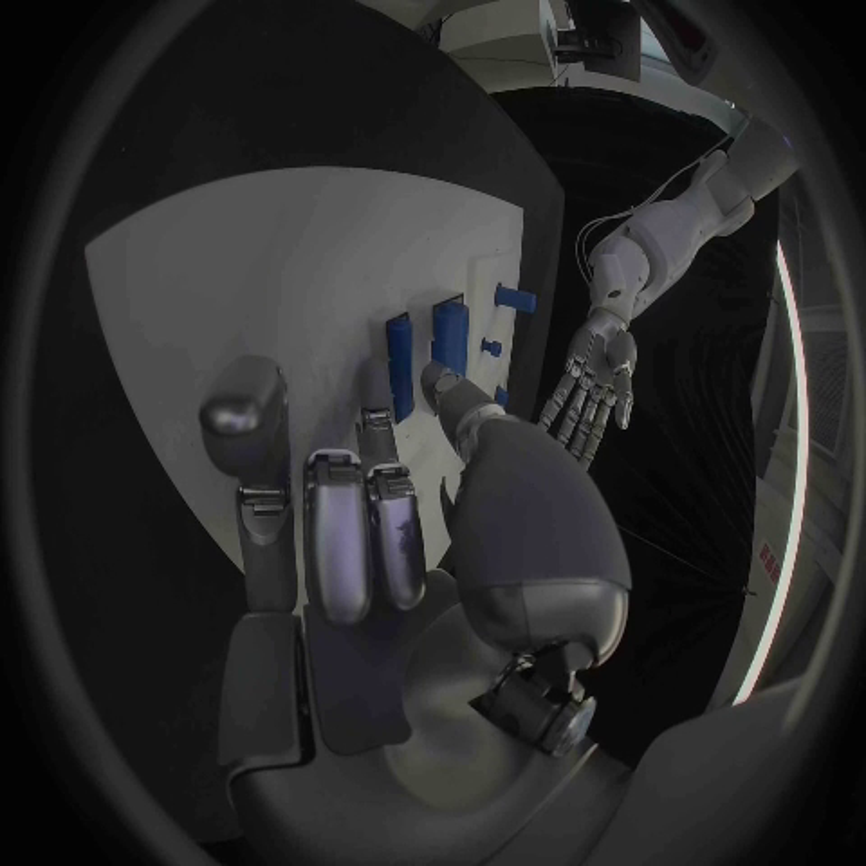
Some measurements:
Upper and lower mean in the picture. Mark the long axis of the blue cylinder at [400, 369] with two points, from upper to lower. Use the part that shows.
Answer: [397, 315] and [404, 422]
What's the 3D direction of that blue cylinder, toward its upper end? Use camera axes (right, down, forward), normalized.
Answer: x=-0.01, y=-0.82, z=-0.57
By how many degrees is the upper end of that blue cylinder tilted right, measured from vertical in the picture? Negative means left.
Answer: -4
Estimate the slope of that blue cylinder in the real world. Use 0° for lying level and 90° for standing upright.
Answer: 1°
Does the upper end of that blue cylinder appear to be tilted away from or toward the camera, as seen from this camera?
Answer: Toward
